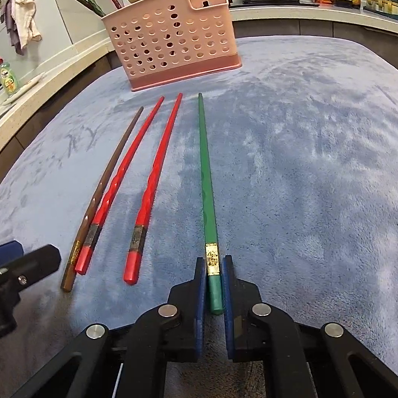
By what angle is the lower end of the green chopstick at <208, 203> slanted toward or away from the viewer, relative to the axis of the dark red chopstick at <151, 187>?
toward the viewer by 2 deg

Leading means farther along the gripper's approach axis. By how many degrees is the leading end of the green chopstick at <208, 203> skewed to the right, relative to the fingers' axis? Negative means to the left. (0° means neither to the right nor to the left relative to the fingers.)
-6

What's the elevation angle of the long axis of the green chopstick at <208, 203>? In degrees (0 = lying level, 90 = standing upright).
0 deg

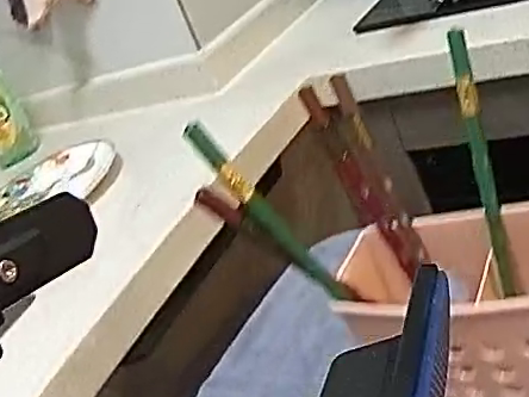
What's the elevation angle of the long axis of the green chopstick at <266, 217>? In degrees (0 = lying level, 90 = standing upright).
75 deg

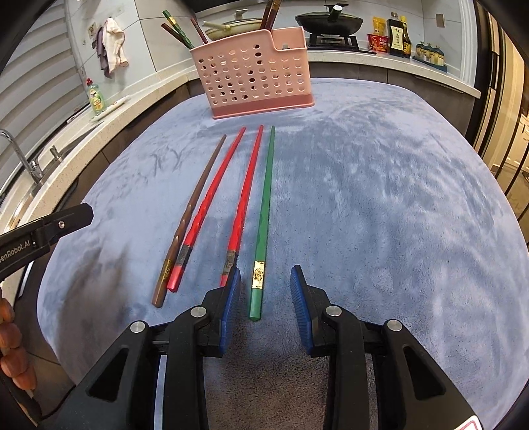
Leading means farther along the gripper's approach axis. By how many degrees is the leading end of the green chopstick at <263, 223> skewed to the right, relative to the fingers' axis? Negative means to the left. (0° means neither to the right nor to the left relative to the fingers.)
5

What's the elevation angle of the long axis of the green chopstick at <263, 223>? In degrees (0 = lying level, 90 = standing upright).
1 deg

